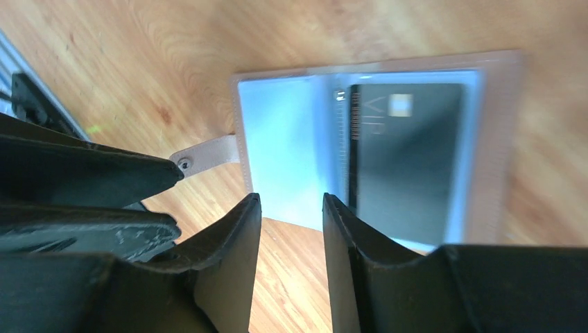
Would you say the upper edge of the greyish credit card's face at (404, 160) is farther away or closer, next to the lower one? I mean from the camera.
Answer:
closer
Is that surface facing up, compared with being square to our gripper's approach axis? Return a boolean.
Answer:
true
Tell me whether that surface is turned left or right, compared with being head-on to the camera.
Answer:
left
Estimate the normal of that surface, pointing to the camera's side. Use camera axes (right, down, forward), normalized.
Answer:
x=-0.48, y=0.33, z=-0.81
